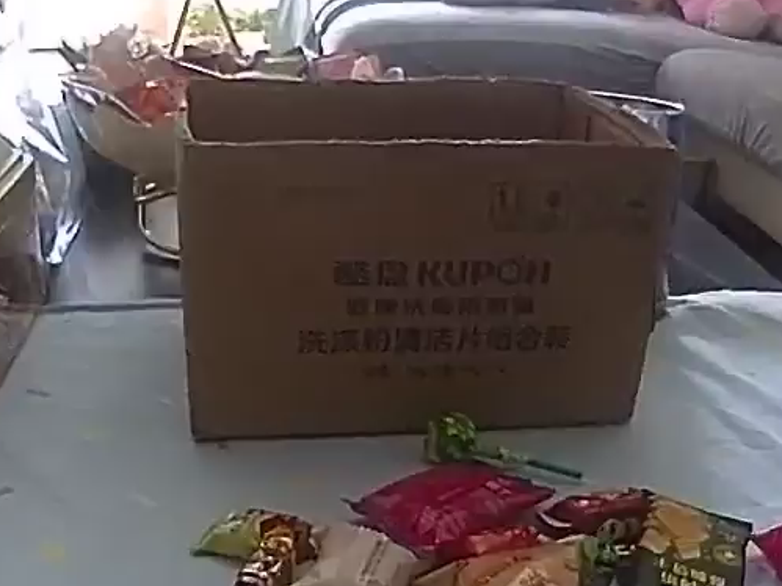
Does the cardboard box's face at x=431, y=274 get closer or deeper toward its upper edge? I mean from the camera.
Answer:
Closer
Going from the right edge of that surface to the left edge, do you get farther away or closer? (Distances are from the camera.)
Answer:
Closer
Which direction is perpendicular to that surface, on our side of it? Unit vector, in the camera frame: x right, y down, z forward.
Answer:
[0.17, 0.41, -0.90]
